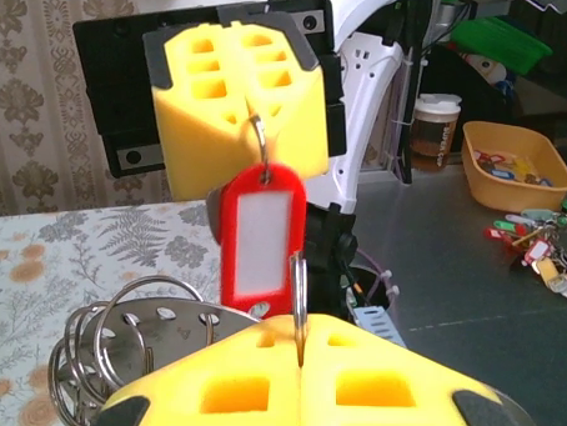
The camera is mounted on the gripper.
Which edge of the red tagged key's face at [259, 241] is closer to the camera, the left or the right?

left

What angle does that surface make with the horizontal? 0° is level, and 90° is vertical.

79 degrees

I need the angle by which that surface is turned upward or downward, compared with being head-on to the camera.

29 degrees down

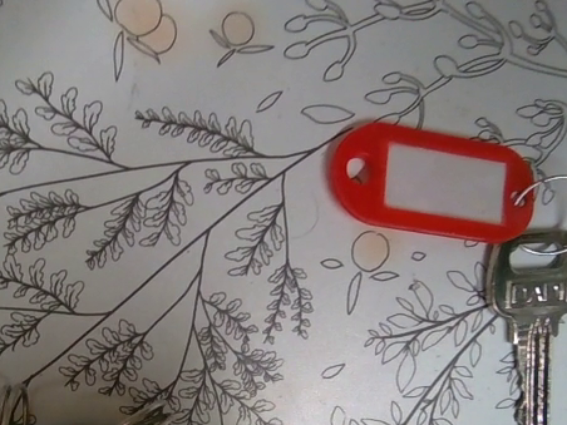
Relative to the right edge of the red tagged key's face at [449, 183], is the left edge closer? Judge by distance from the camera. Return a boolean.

true

